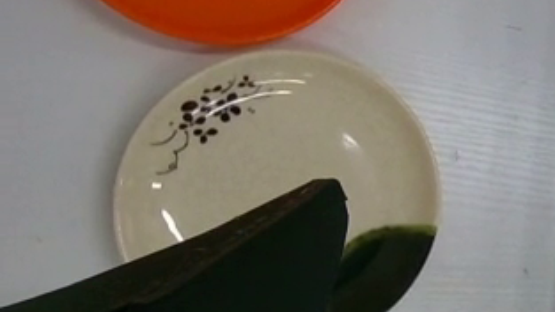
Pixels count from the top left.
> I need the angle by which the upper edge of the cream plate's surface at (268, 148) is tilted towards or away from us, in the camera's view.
4 deg away
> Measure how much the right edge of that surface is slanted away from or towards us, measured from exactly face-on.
2 deg away
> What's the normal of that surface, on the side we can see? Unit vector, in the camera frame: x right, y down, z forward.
[0.04, -0.05, -1.00]
